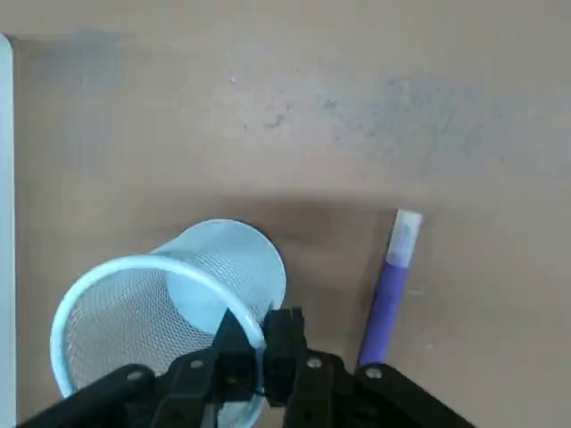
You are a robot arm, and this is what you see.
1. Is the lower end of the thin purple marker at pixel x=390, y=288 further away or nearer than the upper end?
Further away.
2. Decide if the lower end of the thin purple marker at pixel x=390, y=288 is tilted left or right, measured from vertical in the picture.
Left.
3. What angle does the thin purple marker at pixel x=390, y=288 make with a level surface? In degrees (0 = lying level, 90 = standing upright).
0°.
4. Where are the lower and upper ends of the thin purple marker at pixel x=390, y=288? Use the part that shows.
x=367, y=370 and x=411, y=211
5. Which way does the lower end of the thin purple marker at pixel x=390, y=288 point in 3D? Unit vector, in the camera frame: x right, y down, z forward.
[-0.21, 0.97, 0.14]
